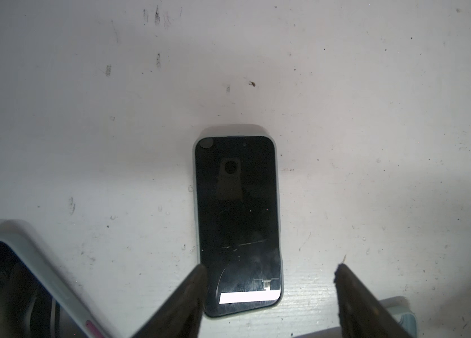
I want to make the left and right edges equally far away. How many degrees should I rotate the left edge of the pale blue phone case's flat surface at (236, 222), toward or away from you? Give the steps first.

Normal (right, down, forward): x=0.11, y=0.01, z=-0.99
Result: turn it 7 degrees away from me

